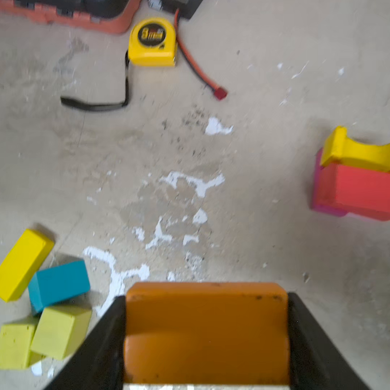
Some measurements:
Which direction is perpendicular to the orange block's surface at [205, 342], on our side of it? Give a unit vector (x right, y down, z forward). x=-0.04, y=-0.16, z=-0.99
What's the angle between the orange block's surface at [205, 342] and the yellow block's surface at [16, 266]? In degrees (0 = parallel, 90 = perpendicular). 7°.
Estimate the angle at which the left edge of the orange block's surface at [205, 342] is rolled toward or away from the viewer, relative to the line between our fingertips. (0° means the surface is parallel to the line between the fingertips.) Away from the viewer by 1°.
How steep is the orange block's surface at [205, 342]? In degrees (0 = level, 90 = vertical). 6°.
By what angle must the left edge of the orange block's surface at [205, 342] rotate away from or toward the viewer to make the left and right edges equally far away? 0°.
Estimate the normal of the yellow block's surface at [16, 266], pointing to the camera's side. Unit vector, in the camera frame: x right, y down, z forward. x=-0.11, y=-0.26, z=-0.96
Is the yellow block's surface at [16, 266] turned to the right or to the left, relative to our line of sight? To the left.
